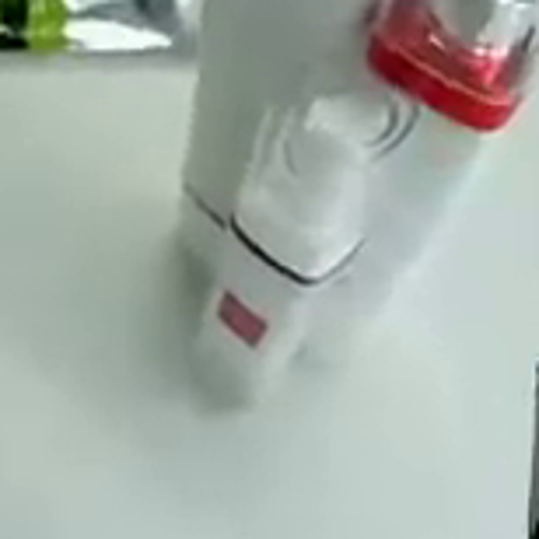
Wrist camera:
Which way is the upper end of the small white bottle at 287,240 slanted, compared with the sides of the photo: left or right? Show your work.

Ends: upper 345,77; lower 220,399
Result: Right.

